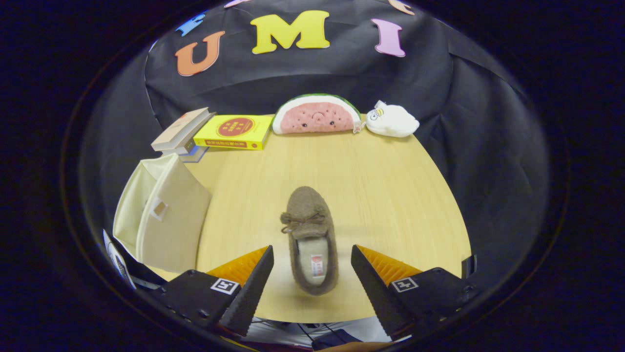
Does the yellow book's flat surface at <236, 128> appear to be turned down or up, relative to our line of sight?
up
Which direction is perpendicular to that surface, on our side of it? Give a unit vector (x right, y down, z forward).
(0.18, -0.59, -0.79)
